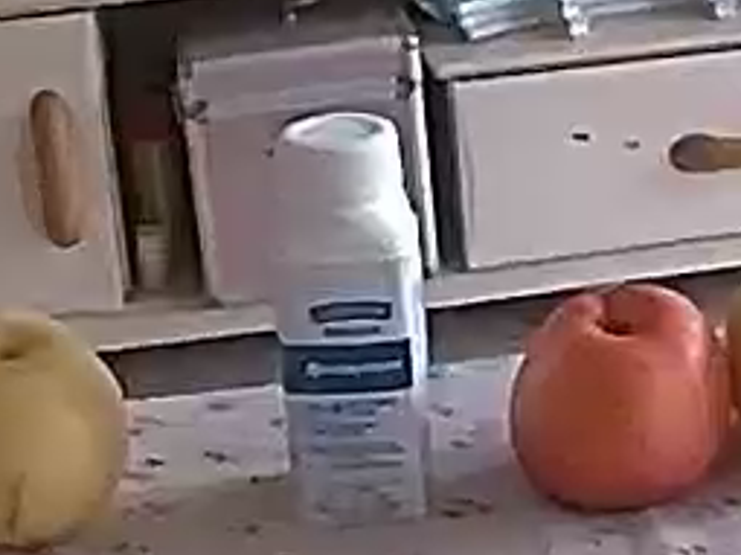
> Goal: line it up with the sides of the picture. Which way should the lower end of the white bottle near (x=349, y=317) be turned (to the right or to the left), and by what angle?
turn it to the left by 3°
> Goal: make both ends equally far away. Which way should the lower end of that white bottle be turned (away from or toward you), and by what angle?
turn it toward me by 17°
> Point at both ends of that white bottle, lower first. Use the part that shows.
(x=361, y=522) and (x=337, y=112)
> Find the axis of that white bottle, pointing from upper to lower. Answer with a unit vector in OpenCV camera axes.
[0.05, 0.96, 0.27]
